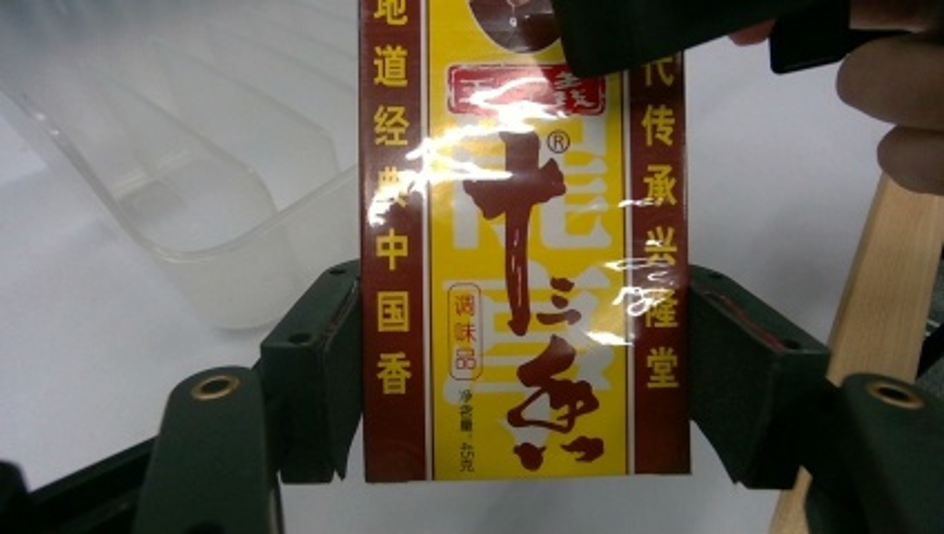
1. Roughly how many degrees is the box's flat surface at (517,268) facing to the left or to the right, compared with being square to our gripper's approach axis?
right by 1°
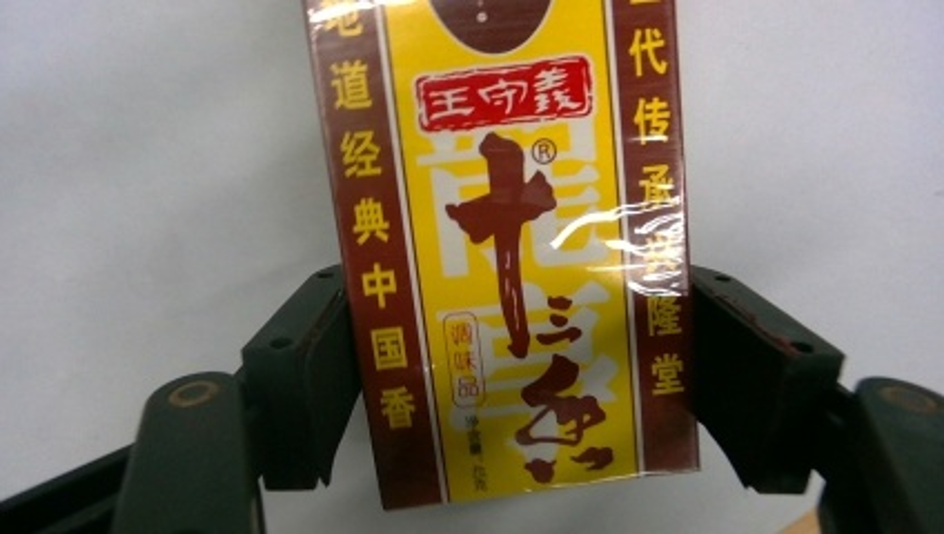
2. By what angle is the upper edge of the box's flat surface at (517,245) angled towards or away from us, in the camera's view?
towards by 7°
